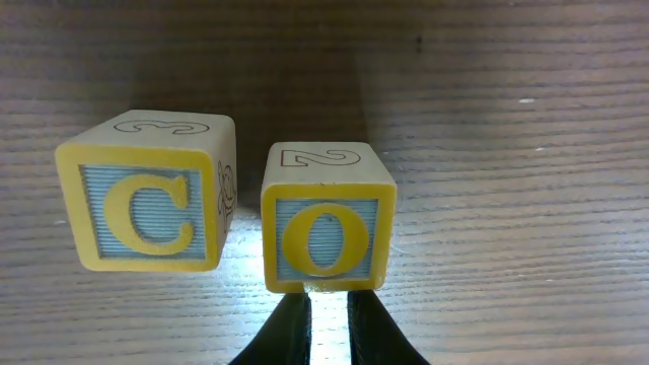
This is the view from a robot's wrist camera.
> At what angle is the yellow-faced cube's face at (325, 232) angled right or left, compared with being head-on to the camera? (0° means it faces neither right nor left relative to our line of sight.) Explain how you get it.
Normal (right, down, forward): (0.06, 0.33, -0.94)
Result: 4° right
